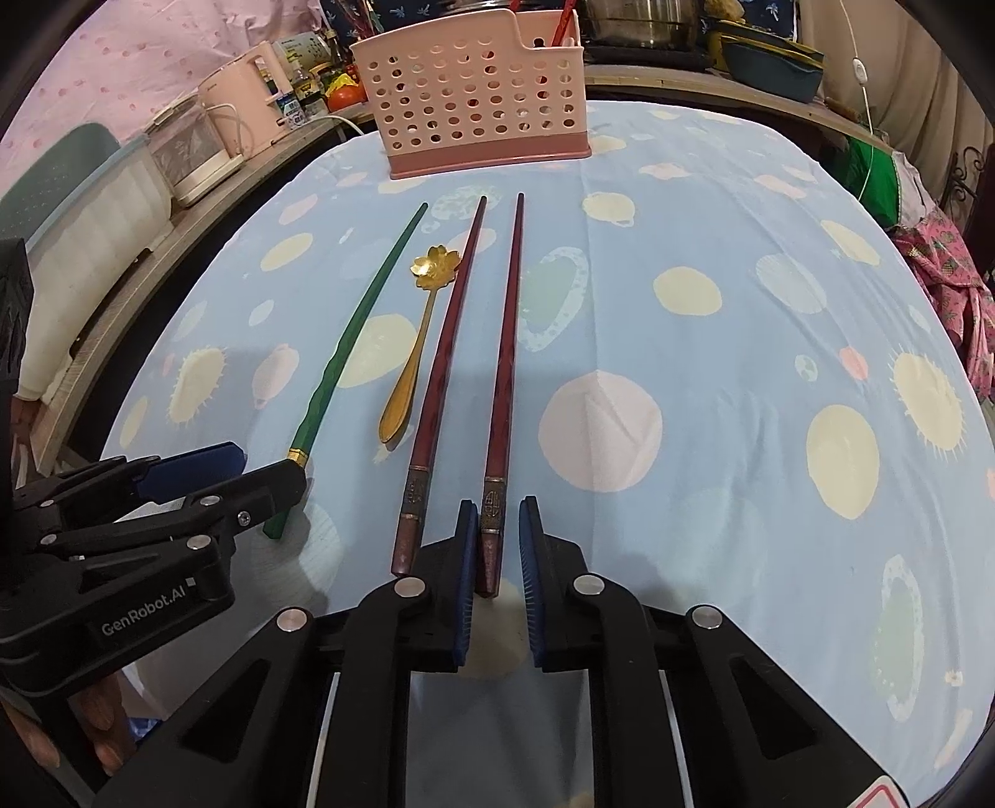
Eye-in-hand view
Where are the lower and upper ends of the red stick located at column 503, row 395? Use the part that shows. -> column 486, row 597 and column 521, row 193
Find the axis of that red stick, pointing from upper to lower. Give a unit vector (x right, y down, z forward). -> x=-0.08, y=0.84, z=-0.54
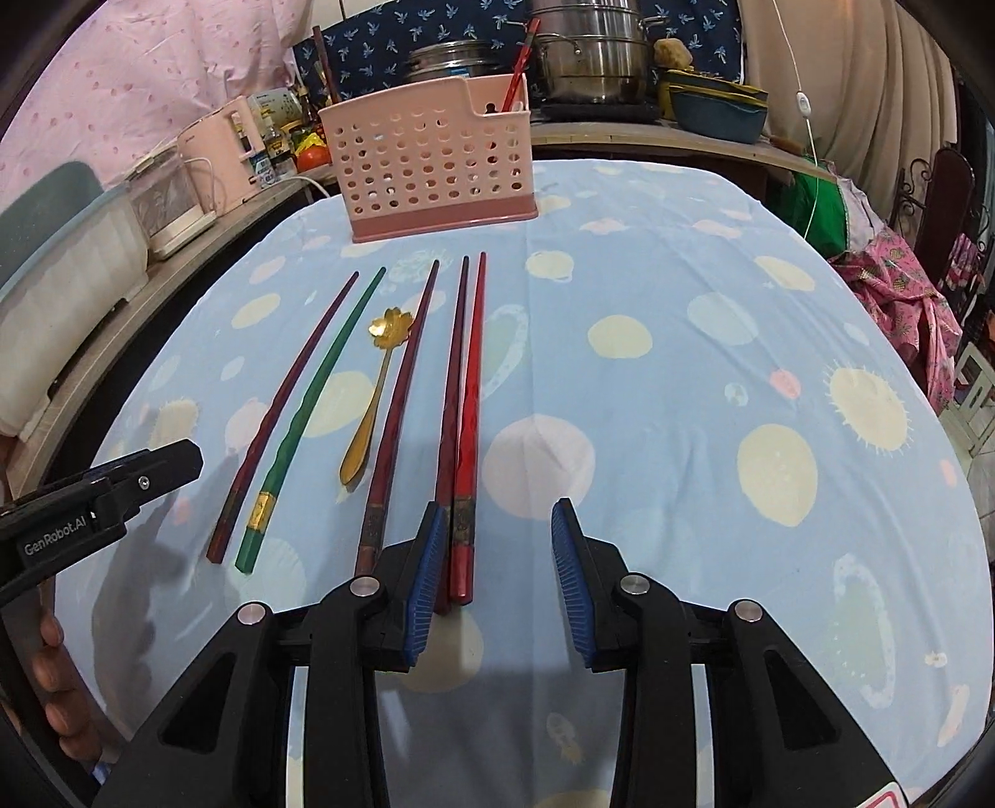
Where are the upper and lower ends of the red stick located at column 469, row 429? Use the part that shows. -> column 483, row 252 and column 459, row 605
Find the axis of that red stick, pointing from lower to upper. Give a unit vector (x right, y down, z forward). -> x=0.01, y=-0.74, z=0.67
